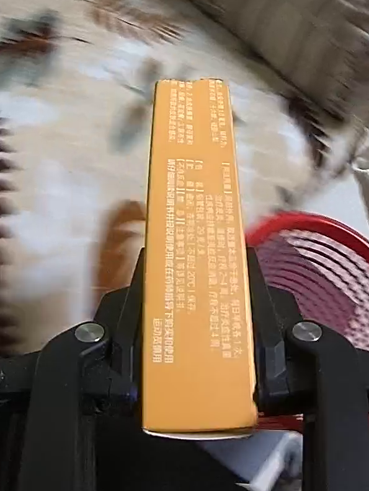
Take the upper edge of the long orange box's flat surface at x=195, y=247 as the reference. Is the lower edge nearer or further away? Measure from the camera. nearer
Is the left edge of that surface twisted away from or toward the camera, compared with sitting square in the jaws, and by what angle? 0 deg
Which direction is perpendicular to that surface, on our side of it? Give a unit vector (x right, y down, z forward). x=-0.02, y=-0.40, z=-0.92
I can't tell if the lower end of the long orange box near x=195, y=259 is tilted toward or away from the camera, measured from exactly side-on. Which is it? toward the camera
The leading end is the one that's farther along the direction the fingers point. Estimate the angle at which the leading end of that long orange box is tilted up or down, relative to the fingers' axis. up by 39 deg
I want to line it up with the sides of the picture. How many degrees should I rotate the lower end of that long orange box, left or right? turn it right by 1 deg
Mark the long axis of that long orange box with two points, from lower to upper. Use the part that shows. x=193, y=437 and x=198, y=78
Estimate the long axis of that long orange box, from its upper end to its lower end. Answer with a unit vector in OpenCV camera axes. x=-0.03, y=0.92, z=-0.40
